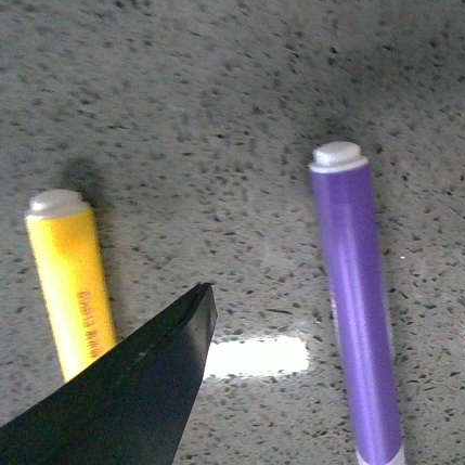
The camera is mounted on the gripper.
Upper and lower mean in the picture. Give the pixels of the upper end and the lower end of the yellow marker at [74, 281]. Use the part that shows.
[59, 189] and [89, 374]
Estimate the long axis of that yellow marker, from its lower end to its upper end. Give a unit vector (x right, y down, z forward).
(-0.07, -0.96, -0.27)
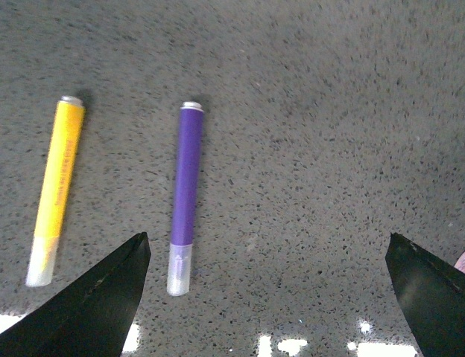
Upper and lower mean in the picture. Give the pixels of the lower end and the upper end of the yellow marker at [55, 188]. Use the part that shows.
[37, 286] and [72, 96]
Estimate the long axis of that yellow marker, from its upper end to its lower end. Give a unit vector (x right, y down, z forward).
(-0.21, 0.98, 0.04)
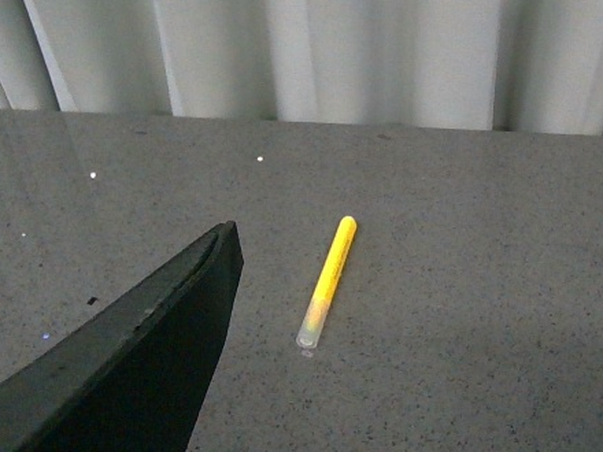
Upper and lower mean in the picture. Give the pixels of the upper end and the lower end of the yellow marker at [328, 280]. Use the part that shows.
[351, 216] and [304, 348]
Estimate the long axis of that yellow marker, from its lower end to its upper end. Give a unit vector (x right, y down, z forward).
(0.31, -0.70, 0.65)
